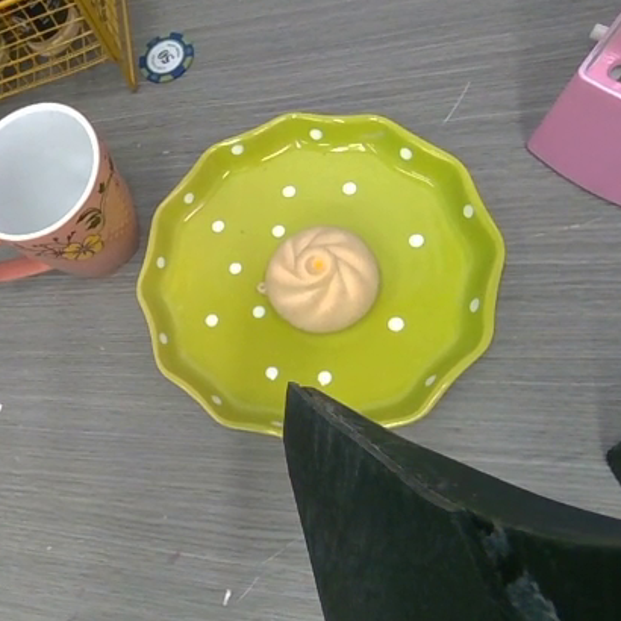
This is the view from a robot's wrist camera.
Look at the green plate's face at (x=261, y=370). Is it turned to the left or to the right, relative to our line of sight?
To the left

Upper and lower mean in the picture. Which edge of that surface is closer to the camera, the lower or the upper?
The lower edge

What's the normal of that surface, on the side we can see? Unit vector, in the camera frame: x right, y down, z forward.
(-0.10, -0.28, -0.96)

